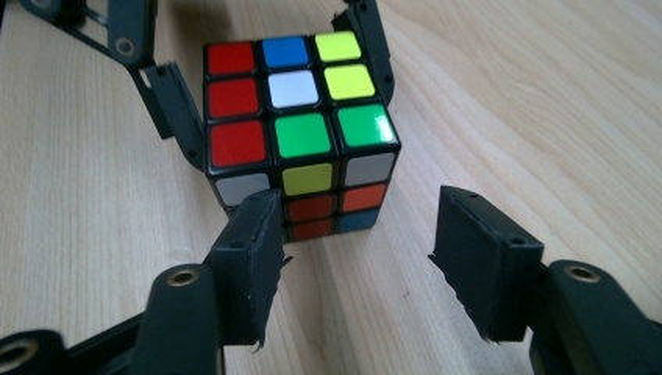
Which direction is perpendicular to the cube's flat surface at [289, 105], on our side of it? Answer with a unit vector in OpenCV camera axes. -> x=0.06, y=-0.44, z=-0.90
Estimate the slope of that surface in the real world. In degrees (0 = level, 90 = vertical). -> 4 deg
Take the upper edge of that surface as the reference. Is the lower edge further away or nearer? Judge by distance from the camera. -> Nearer
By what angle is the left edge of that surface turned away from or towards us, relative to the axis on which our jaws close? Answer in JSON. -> {"direction": "towards", "degrees": 3}
